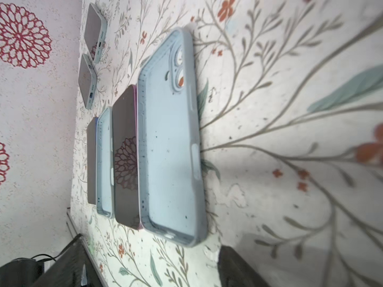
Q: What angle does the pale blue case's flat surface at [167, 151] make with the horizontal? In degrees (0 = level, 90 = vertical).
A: 3 degrees
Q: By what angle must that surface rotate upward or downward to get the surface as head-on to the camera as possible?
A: Turn it 6 degrees down
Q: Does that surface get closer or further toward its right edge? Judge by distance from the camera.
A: Closer
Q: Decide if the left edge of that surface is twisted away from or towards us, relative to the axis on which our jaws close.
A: Away
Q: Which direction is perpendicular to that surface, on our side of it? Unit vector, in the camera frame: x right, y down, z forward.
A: (-0.74, -0.08, -0.66)
